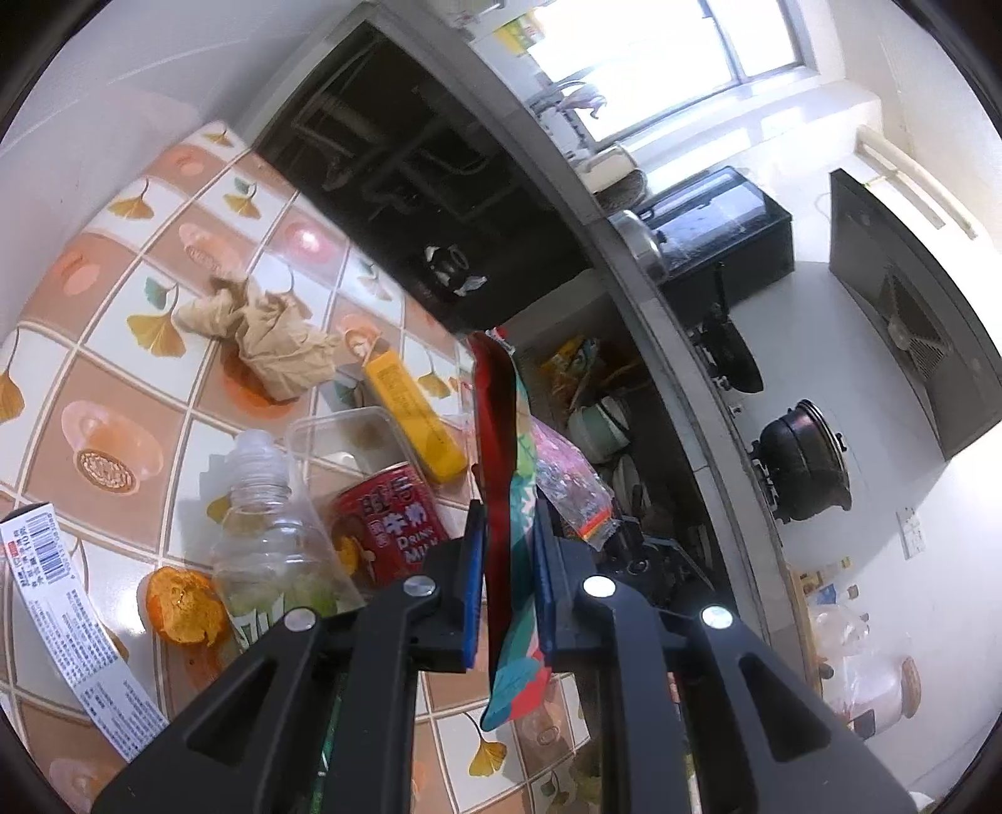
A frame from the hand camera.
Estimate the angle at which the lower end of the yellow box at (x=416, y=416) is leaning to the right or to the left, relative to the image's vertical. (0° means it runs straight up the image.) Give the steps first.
Ends: lower (x=455, y=477); upper (x=378, y=355)
Result: 32 degrees right
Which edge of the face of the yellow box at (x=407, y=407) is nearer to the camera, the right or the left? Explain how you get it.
Normal (right, down, forward): [0.38, -0.27, -0.89]
Result: left
